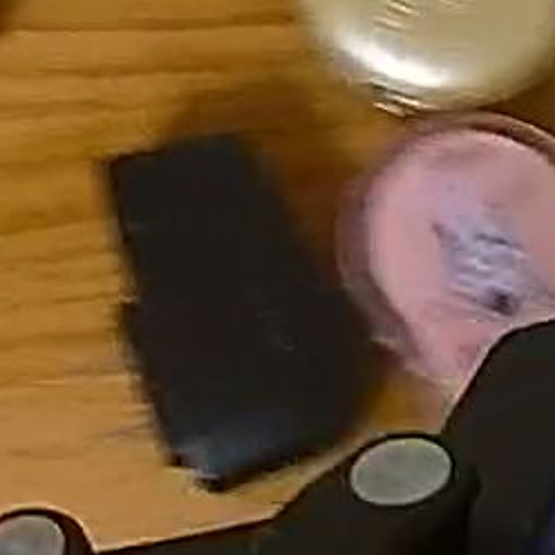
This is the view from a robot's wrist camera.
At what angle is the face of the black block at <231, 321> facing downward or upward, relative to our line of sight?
7° up.
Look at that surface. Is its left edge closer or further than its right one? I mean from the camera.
Further.
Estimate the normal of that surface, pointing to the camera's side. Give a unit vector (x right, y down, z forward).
x=-0.20, y=-0.15, z=-0.97
